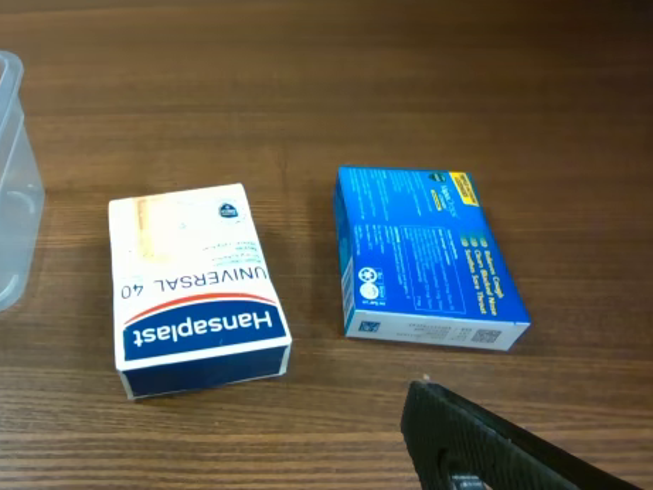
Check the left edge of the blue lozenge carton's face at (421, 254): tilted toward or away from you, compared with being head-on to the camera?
Toward me
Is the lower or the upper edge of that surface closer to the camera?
The lower edge
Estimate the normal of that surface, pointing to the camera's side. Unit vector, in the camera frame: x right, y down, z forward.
(0.17, -0.64, -0.75)
